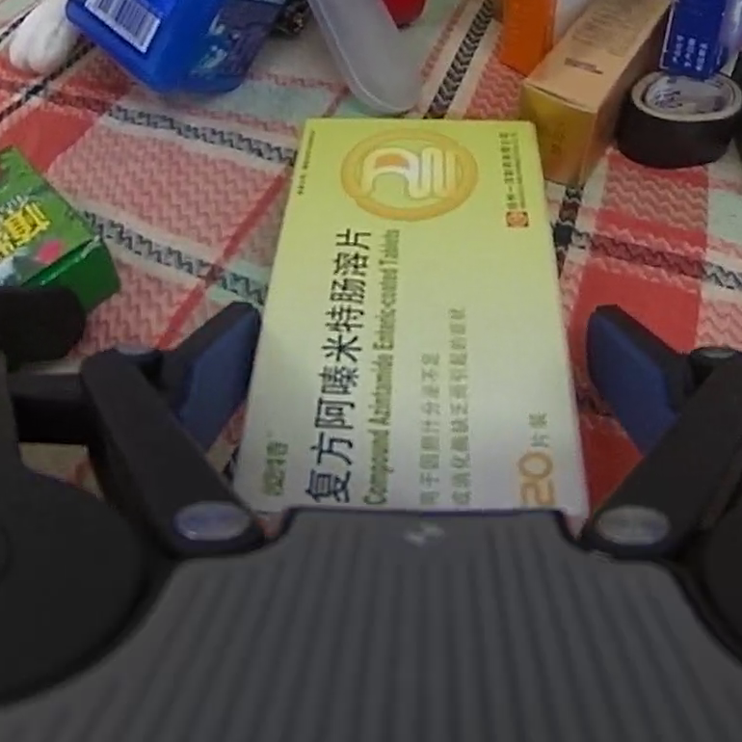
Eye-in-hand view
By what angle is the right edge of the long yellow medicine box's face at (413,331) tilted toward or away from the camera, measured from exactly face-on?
0 degrees
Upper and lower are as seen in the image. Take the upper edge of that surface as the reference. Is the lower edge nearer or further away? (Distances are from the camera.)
nearer
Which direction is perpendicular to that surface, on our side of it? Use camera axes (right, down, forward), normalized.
x=-0.04, y=-0.53, z=-0.85
